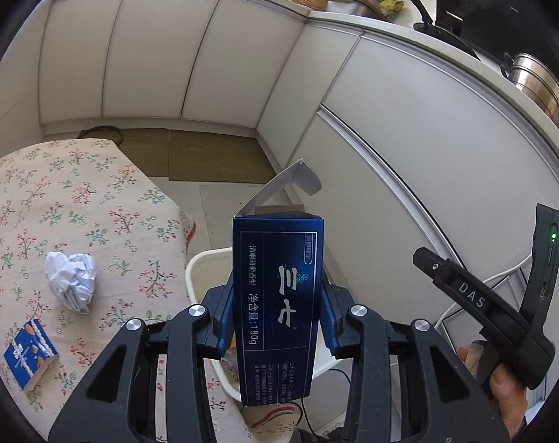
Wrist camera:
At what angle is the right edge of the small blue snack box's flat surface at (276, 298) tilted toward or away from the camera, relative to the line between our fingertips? away from the camera by 11°
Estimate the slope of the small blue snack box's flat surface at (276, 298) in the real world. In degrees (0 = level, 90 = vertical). 43°
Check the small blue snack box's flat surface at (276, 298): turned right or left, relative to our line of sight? right
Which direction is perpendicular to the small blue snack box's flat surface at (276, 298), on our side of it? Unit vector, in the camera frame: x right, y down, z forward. x=0.20, y=-0.01, z=-0.98
